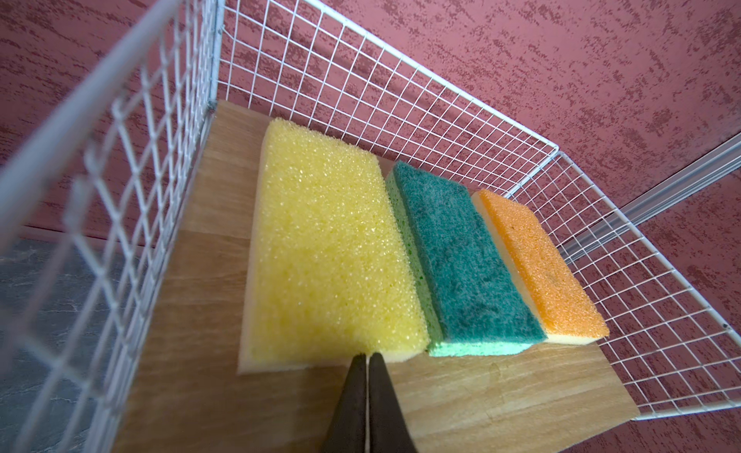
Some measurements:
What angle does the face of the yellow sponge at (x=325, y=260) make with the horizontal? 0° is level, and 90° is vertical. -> 3°.
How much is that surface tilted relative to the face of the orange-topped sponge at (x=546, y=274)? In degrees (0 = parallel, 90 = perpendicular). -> 2°.
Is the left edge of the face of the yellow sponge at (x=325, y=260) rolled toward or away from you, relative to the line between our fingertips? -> Toward.
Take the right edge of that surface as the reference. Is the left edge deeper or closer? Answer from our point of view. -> Closer.
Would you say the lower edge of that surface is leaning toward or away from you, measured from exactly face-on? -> Toward.
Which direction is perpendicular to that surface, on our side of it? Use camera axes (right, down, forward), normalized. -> (0.46, -0.57, -0.68)
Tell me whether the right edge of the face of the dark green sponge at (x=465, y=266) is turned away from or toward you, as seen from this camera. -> Away.
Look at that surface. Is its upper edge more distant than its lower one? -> Yes.
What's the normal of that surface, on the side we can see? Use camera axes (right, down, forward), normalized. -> (0.45, -0.62, -0.65)
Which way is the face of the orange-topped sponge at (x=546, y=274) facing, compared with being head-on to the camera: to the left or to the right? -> Right.
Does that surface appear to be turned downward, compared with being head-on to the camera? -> No.
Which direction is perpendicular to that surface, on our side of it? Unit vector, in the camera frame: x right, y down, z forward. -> (0.48, -0.60, -0.65)
